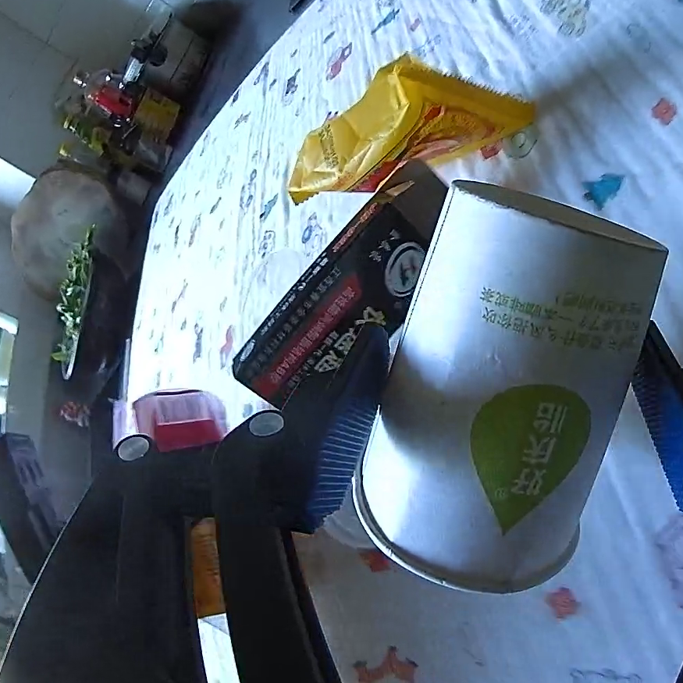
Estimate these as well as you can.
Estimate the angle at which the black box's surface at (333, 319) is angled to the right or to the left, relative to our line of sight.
Right by 2°.
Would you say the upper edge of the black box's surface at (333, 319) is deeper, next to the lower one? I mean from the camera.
No.
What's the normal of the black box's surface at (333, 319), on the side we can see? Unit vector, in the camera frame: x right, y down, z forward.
[0.05, 0.30, -0.95]
